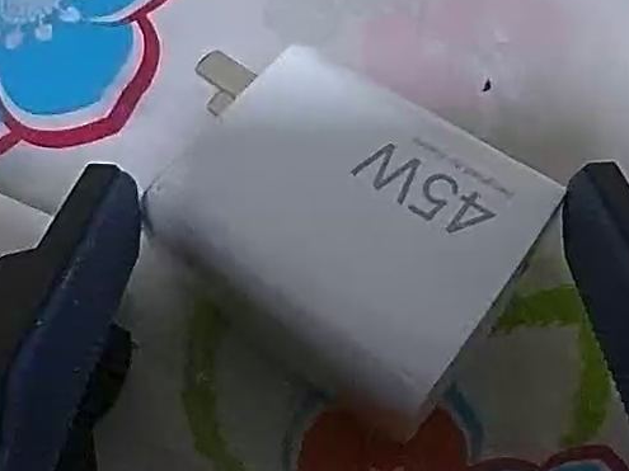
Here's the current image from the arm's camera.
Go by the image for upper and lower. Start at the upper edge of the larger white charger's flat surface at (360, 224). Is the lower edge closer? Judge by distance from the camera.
Yes.
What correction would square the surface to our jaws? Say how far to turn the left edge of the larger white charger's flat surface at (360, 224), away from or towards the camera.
Turn it towards the camera by 3°.
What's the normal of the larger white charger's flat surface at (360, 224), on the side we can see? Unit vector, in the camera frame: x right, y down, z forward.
(-0.09, -0.34, -0.94)
